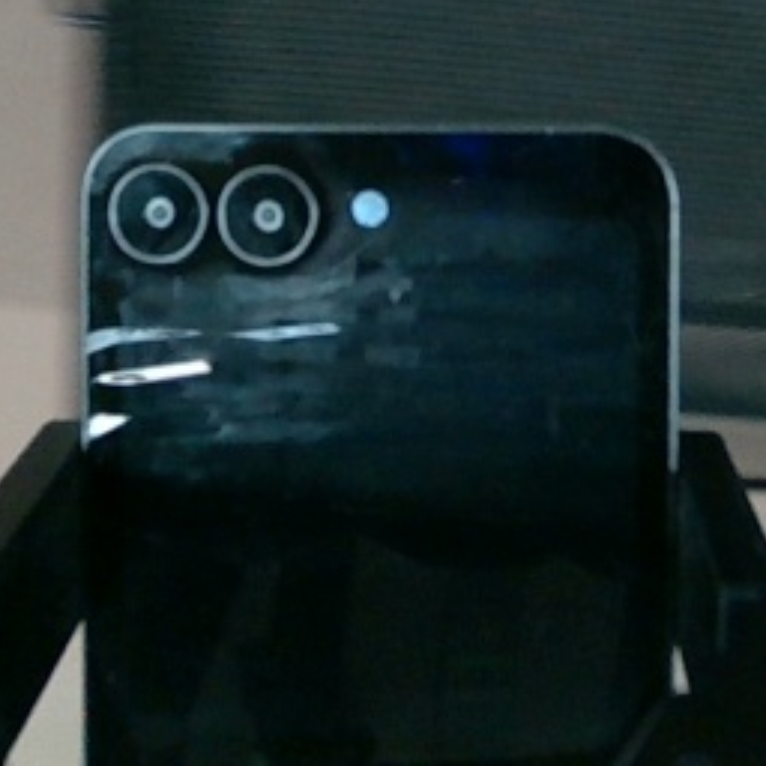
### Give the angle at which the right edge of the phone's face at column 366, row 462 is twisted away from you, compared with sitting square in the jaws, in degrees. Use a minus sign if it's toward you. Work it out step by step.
Normal (right, down, forward): (-0.05, 0.28, -0.96)
Line between the fingertips: (1.00, -0.01, -0.07)
Result: 1

